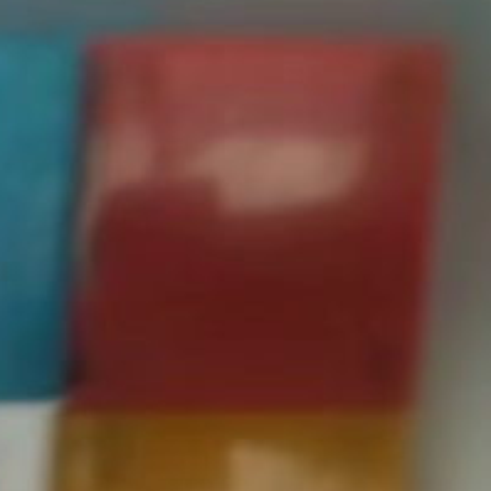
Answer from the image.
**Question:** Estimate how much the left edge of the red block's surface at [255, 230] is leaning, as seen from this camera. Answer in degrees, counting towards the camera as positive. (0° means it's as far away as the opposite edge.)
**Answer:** -4

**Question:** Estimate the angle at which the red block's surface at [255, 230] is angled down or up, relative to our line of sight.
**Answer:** Down by 7 deg

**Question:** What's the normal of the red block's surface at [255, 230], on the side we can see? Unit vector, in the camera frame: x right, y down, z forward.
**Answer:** [-0.07, 0.13, -0.99]

